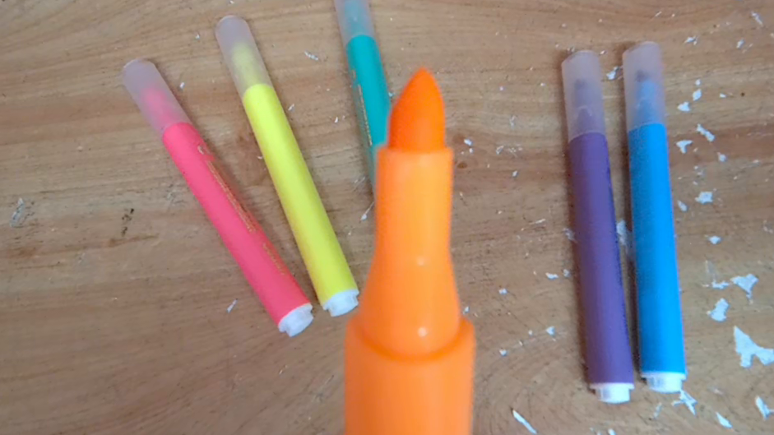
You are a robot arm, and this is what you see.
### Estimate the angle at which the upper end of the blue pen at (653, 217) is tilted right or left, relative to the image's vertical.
3 degrees left

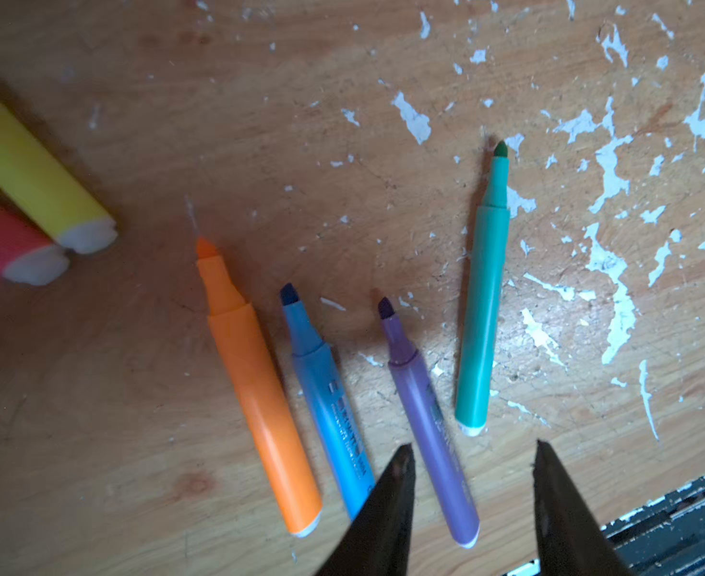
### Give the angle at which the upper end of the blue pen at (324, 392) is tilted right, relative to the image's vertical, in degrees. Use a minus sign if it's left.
-19

